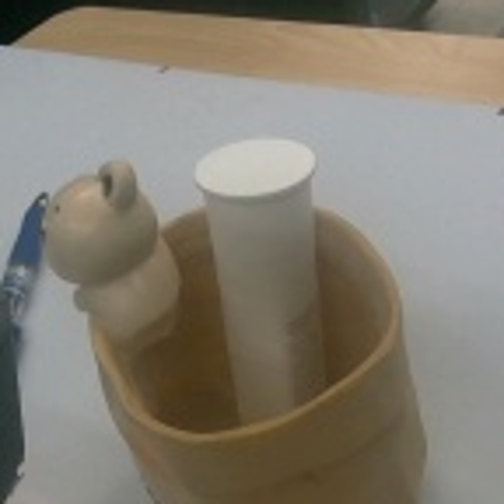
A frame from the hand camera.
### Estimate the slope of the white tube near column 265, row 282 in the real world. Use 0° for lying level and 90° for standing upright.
83°

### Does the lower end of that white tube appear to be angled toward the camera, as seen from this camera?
Nope

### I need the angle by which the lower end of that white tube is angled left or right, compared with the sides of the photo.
6° right

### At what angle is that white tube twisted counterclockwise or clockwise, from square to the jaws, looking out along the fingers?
7° counterclockwise

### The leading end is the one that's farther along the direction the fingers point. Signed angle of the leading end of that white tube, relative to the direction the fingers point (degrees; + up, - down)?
-67

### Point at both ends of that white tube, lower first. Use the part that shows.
column 279, row 418 and column 251, row 143

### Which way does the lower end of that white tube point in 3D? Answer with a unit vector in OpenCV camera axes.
[0.09, 0.82, 0.56]

